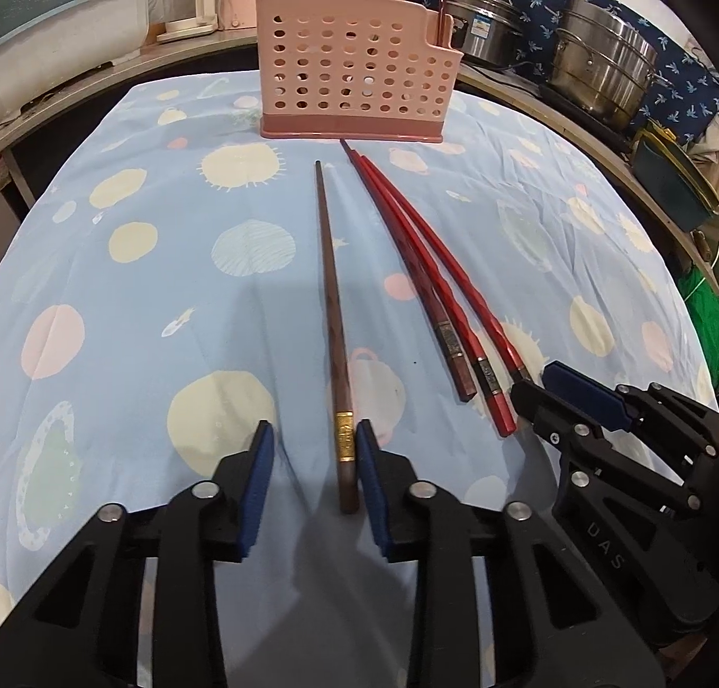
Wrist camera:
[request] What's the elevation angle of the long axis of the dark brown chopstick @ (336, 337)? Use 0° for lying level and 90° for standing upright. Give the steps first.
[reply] Ends: upper (317, 161); lower (349, 513)
Axis, lower to upper (right, down, forward): x=-0.11, y=-0.86, z=0.50
Up: x=0.18, y=-0.49, z=-0.85
Result: 1°
